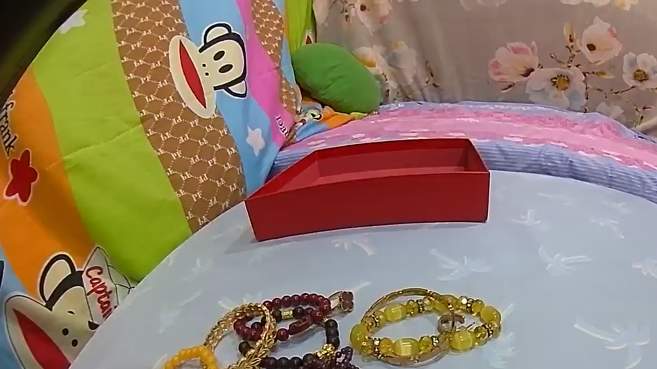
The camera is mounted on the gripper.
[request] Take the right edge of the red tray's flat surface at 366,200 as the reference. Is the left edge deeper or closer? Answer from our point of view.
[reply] deeper
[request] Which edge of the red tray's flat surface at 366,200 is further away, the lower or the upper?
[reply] lower
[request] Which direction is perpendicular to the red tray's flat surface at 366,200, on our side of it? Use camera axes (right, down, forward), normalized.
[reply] (-0.25, 0.30, -0.92)
